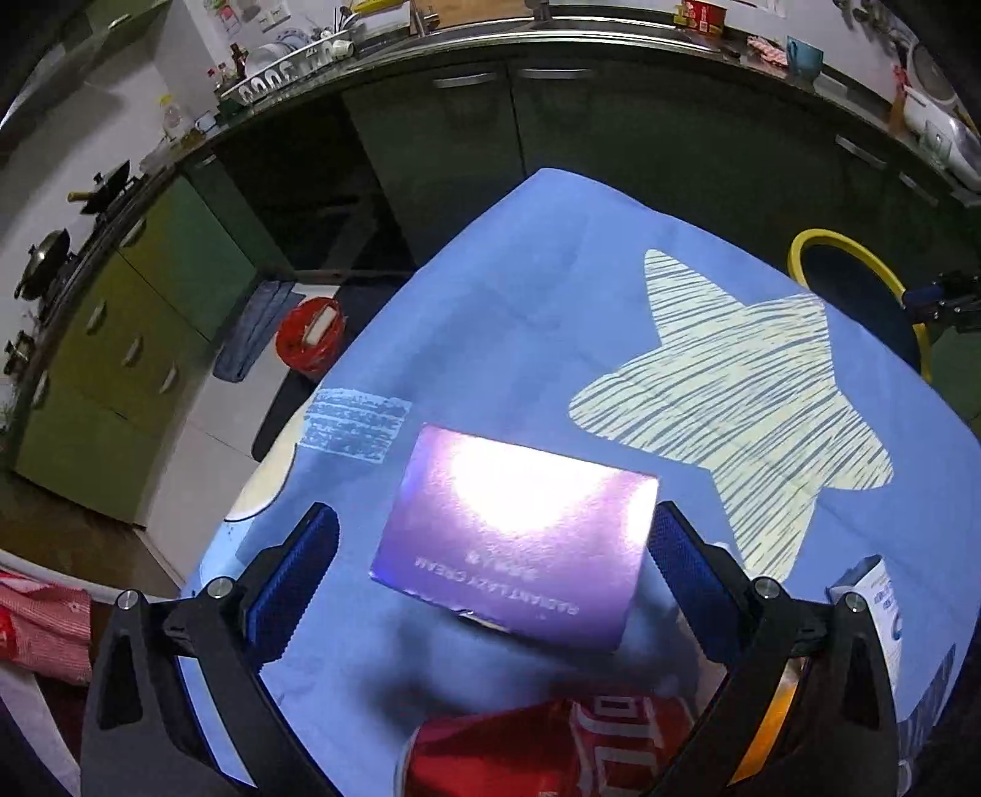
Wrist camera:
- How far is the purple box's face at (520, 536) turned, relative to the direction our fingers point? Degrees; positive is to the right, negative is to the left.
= -16
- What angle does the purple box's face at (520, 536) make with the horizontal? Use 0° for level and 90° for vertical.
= 3 deg
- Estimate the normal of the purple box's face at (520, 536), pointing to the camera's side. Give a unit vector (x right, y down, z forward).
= x=-0.20, y=-0.43, z=-0.88
